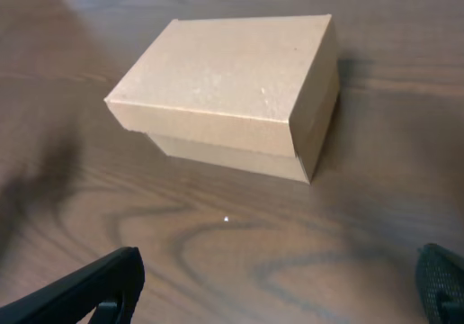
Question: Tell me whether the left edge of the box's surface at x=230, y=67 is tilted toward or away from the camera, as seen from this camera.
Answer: Away.

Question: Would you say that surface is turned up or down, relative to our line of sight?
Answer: Up.

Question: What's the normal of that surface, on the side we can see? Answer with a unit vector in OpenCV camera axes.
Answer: x=-0.35, y=-0.54, z=-0.76

